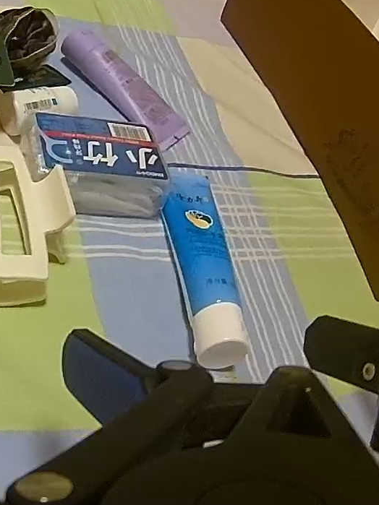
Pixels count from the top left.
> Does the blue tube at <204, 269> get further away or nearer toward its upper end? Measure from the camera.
further away
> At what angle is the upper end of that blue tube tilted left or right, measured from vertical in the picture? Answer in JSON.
{"direction": "left", "degrees": 12}
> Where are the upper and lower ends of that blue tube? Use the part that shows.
<179, 171> and <222, 368>
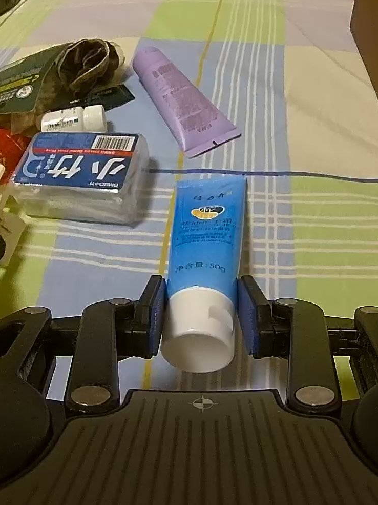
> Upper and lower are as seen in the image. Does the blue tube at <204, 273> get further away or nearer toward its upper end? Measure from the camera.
further away
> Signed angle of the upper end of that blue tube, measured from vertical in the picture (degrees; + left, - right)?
-6
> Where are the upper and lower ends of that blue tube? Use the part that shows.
<215, 174> and <193, 371>
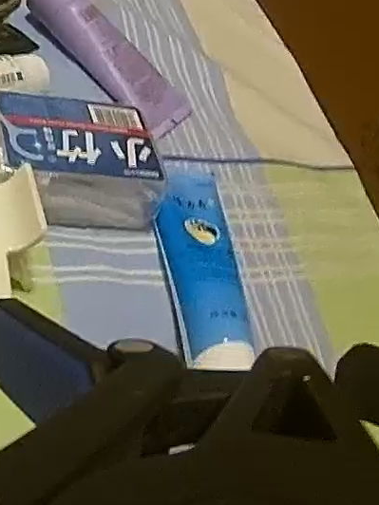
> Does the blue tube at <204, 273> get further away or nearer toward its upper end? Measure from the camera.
further away
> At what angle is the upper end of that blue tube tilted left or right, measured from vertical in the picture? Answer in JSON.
{"direction": "left", "degrees": 12}
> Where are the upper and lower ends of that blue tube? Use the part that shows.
<179, 172> and <223, 375>
